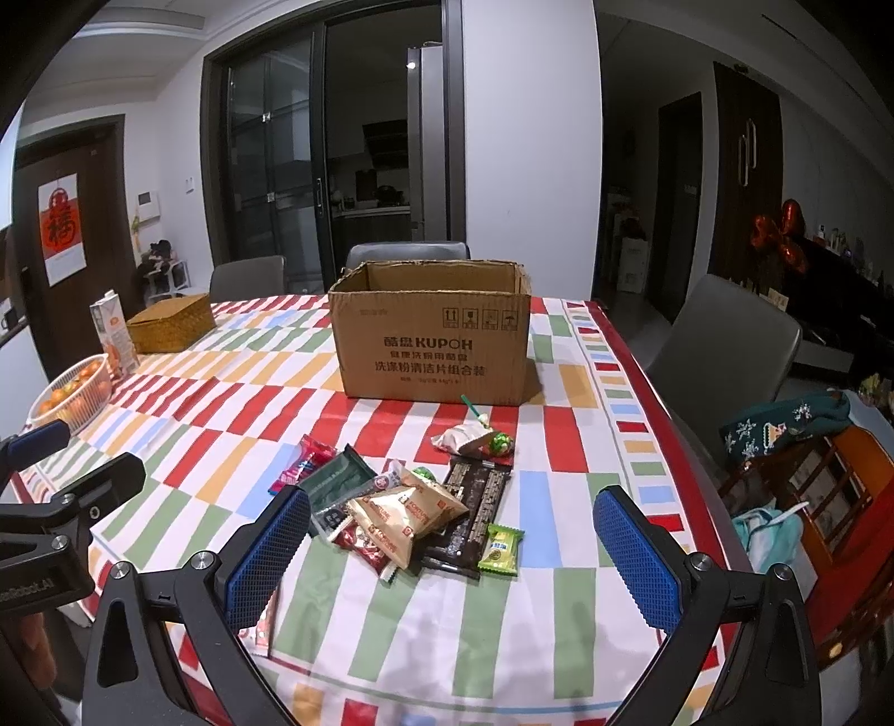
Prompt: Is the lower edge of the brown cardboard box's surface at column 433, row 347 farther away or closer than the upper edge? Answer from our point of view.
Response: farther away

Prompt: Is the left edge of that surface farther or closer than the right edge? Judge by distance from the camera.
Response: farther

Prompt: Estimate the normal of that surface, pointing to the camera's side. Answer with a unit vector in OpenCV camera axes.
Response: x=-0.13, y=0.52, z=-0.84

